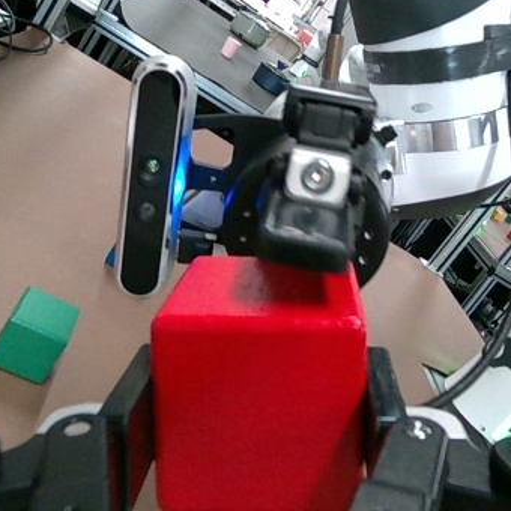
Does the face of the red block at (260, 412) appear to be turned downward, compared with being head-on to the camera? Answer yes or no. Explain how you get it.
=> Normal (right, down, forward): (-0.10, 0.25, -0.96)
Result: yes
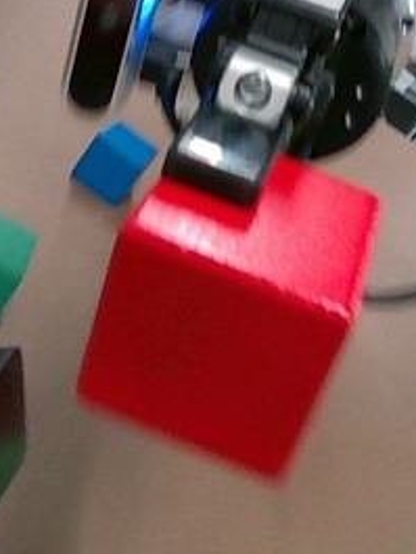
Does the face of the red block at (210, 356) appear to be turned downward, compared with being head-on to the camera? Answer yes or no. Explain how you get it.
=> Normal (right, down, forward): (-0.26, 0.58, -0.77)
Result: yes
